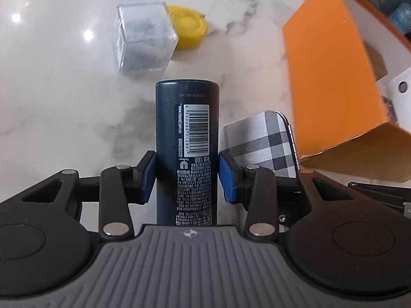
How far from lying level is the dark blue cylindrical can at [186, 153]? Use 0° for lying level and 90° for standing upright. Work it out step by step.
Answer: Ends: lower [186, 226]; upper [185, 79]
Axis, upper to lower (right, down, forward): (0.01, 1.00, 0.06)
Up: (0.38, -0.26, -0.89)
Result: 18 deg
